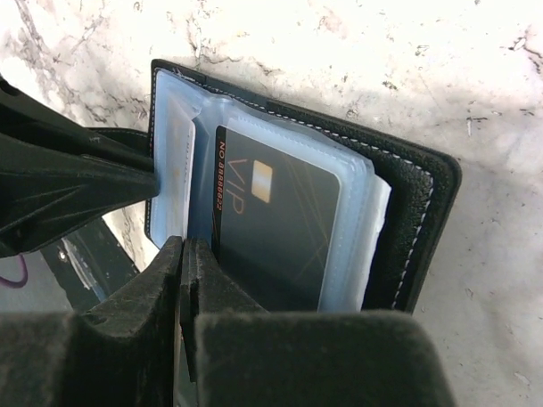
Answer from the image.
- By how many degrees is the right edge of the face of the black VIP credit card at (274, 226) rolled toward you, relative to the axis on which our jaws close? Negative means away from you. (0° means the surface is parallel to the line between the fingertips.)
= 52
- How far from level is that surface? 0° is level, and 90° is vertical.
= 4 degrees
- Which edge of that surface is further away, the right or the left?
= the left edge
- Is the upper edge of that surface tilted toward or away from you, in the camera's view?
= toward me
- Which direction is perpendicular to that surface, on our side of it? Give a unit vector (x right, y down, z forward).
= x=-0.66, y=0.23, z=-0.71
